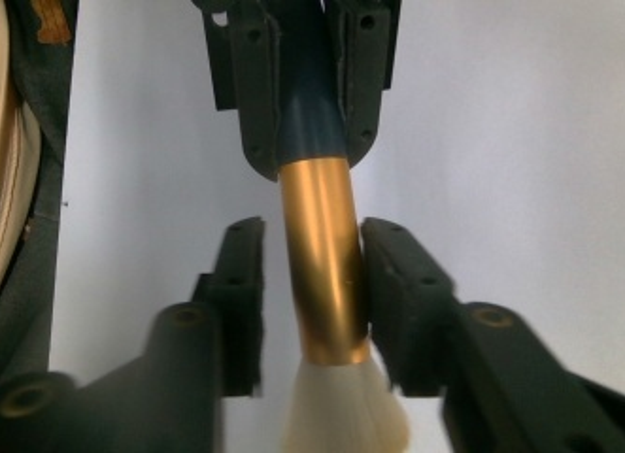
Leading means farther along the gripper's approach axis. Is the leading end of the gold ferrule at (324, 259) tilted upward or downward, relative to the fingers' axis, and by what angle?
68° up

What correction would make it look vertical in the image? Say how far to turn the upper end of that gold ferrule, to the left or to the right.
Turn it 6° right

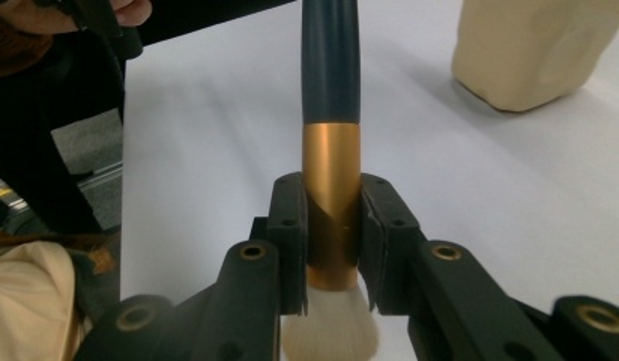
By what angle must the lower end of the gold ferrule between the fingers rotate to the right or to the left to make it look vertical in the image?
Turn it 2° left

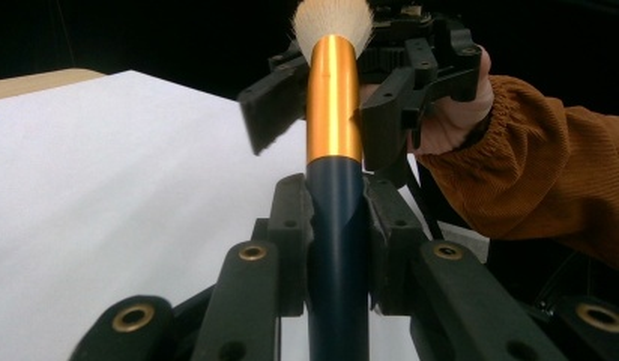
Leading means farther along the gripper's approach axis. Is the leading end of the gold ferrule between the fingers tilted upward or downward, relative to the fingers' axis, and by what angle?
50° up

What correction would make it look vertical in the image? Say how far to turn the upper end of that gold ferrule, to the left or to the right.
Turn it 1° left

